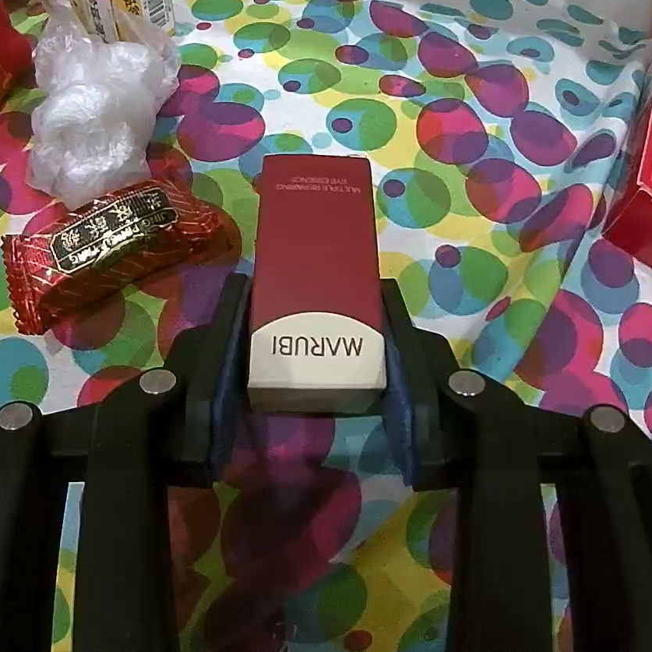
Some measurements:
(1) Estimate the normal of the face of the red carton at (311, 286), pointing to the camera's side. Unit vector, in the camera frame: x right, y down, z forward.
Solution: x=0.04, y=-0.34, z=-0.94
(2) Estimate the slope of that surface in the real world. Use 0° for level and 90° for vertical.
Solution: 2 degrees
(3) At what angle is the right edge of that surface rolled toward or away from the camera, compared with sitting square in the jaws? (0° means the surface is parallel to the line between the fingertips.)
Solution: 0 degrees
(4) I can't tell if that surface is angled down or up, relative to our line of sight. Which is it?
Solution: Up
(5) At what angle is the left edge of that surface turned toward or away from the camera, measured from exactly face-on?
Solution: Toward by 1 degree
